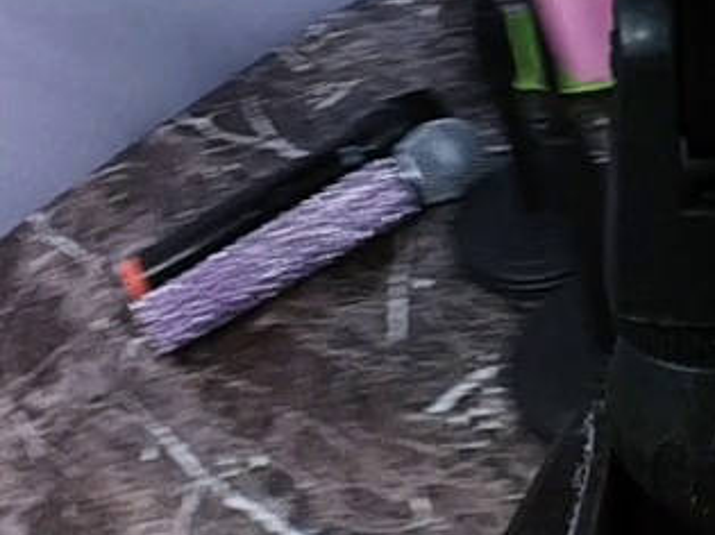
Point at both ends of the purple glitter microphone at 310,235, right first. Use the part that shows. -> 478,138 and 142,334
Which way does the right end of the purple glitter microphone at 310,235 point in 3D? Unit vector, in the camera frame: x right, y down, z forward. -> x=0.86, y=-0.52, z=0.01
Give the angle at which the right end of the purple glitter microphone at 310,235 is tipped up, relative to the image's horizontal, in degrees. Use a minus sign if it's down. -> 30
